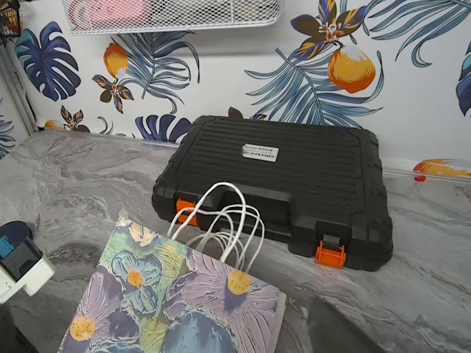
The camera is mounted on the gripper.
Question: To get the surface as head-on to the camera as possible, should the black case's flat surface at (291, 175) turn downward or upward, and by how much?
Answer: turn it downward by 53°

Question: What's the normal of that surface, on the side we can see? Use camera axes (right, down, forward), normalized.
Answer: (0.00, -0.79, -0.61)

